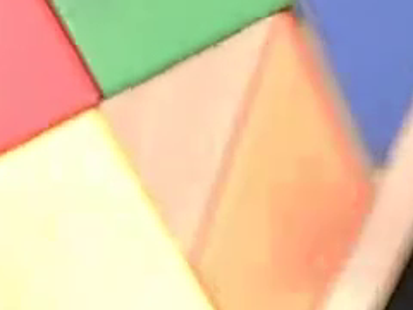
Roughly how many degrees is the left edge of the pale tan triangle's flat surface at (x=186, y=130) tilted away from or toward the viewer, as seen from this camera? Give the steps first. Normal (right, down, forward): x=-0.05, y=0.30, z=-0.95
Result: Away by 4 degrees
